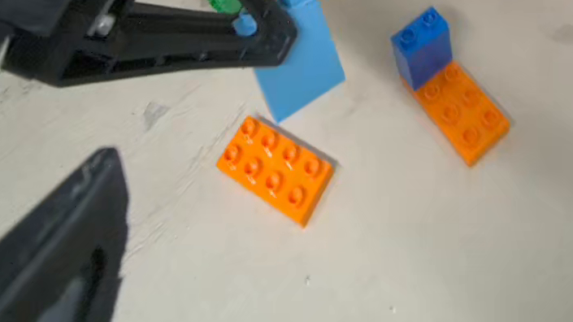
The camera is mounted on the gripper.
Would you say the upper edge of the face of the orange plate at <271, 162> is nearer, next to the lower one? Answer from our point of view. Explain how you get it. Normal (right, down, forward): x=-0.33, y=-0.35, z=-0.88
Result: No.
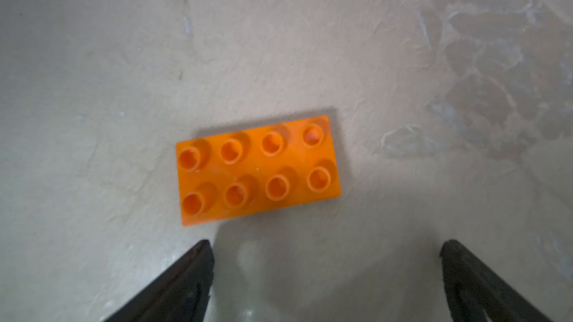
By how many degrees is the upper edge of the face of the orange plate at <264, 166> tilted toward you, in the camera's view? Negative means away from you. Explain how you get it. Normal (right, down, forward): x=-0.13, y=0.01, z=-0.99
Result: 2
